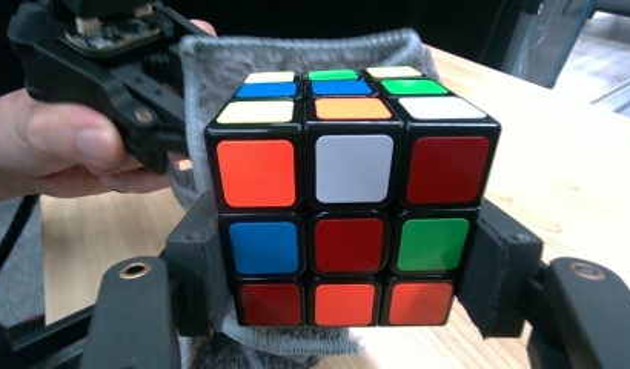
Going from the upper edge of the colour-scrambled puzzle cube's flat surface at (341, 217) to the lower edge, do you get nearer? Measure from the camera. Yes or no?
no
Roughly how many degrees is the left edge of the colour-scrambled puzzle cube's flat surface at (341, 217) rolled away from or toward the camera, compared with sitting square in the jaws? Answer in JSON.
{"direction": "toward", "degrees": 2}
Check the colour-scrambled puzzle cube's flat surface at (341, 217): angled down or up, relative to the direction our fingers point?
down
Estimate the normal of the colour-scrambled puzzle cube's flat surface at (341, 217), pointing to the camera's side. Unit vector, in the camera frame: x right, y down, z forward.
[0.06, 0.45, -0.89]
